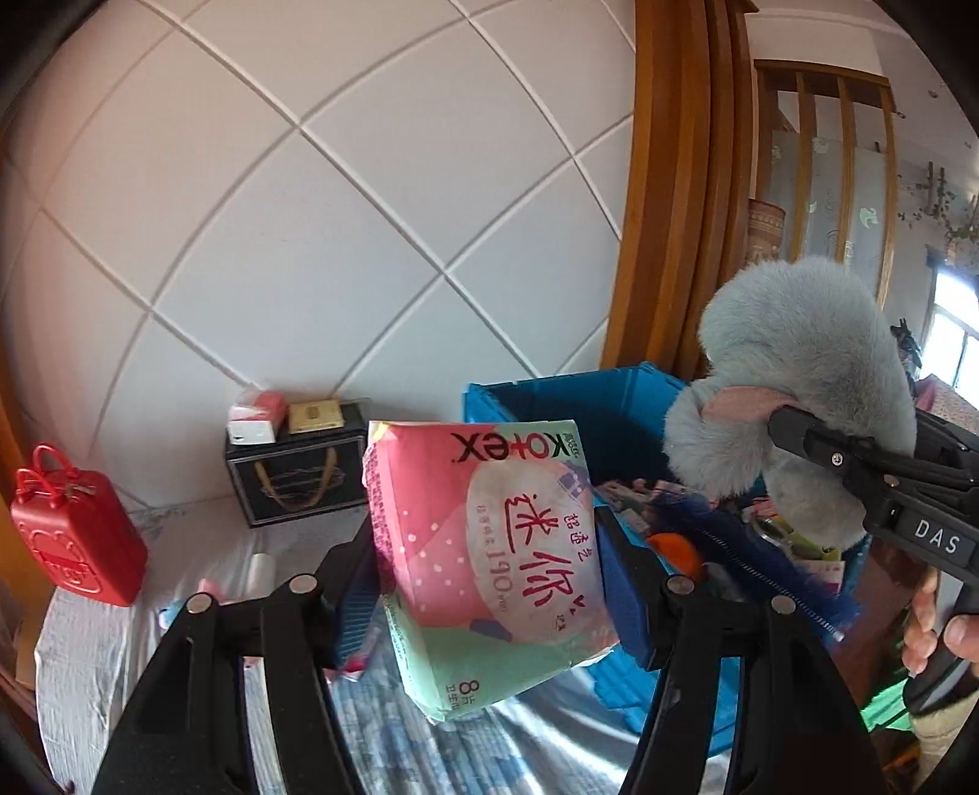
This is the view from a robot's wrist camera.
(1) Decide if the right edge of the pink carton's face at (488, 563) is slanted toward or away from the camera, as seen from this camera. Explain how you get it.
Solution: Normal (right, down, forward): [0.32, -0.37, -0.87]
Result: away
